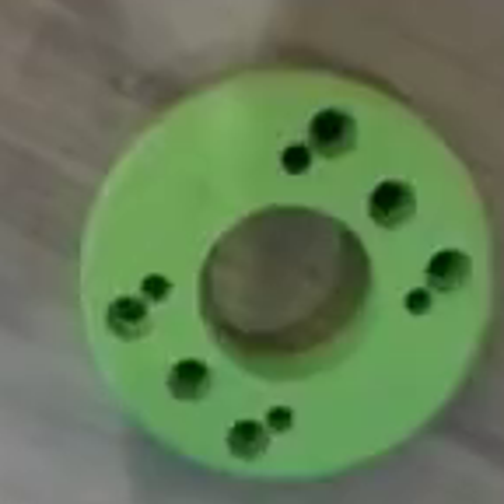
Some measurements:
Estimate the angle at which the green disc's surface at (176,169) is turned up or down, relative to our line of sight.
Down by 11°
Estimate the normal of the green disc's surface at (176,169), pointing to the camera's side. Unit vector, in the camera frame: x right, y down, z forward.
[0.04, 0.25, -0.97]
